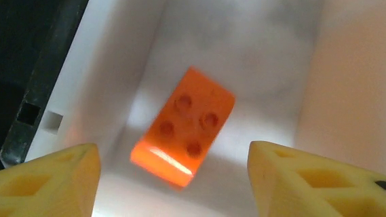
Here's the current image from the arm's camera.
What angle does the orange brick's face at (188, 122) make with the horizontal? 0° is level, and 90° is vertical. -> 13 deg
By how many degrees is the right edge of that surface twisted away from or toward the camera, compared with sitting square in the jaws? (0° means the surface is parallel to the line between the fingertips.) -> 8 deg away
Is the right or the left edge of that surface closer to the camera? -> left
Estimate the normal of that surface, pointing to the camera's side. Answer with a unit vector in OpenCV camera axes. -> (0.21, -0.07, -0.98)
